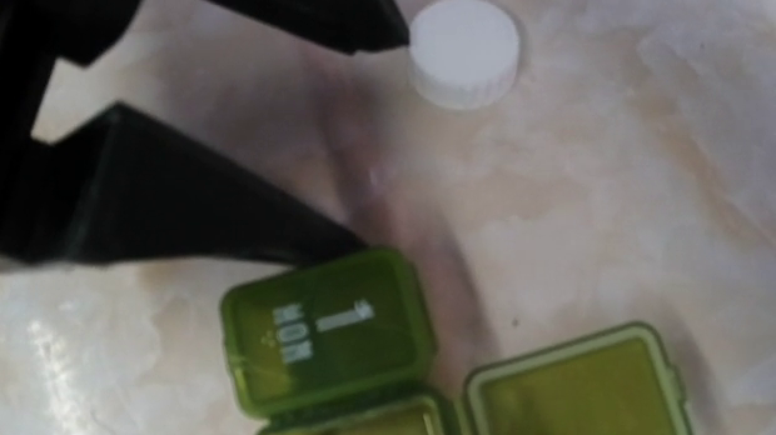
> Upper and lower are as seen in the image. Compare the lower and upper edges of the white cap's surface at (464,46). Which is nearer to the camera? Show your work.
Normal (right, down, forward): [-0.01, -0.30, -0.95]
Result: Lower.
